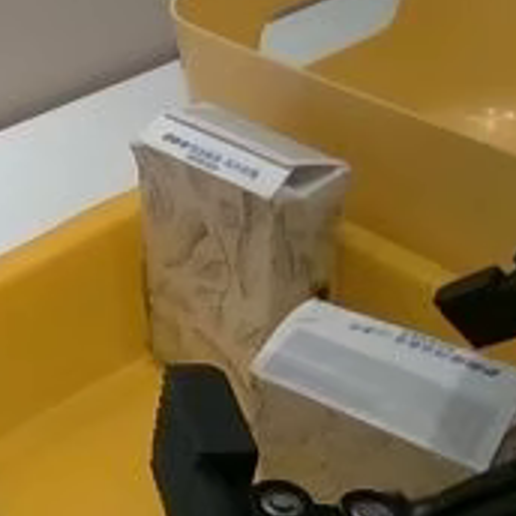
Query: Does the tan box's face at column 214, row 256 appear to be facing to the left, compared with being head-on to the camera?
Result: yes
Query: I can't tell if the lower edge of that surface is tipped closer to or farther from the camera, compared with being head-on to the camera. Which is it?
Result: farther
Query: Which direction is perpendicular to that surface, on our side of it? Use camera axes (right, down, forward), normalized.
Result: x=-0.68, y=0.43, z=-0.60
